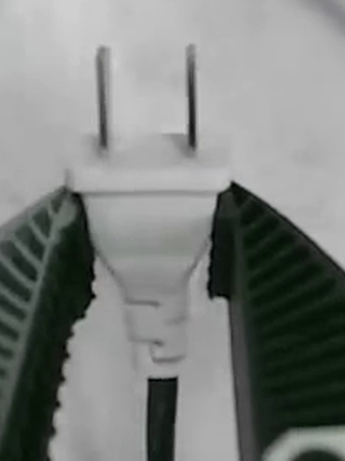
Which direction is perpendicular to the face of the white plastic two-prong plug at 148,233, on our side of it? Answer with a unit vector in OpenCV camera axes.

[0.05, 0.35, -0.94]

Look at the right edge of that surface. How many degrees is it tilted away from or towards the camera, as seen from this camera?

Away by 1°.

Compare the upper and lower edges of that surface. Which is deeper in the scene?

Lower.

